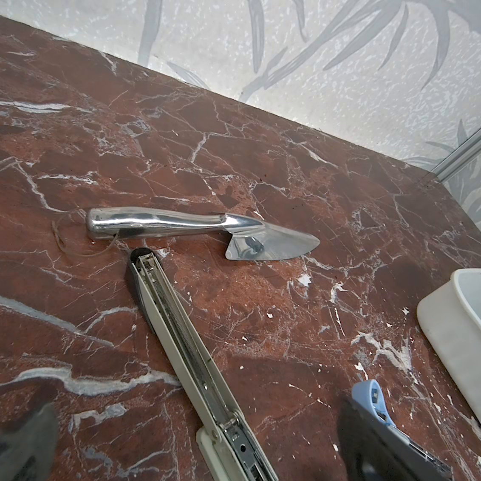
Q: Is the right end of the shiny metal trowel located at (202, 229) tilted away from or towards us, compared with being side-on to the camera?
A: away from us
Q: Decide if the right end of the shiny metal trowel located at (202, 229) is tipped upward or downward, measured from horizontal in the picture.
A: downward
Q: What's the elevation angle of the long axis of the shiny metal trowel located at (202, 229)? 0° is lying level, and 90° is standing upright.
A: 4 degrees
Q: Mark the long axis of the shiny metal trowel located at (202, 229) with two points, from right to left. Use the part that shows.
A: (318, 247) and (87, 211)
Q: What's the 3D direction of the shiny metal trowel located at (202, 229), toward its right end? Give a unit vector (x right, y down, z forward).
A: x=0.81, y=0.11, z=0.57
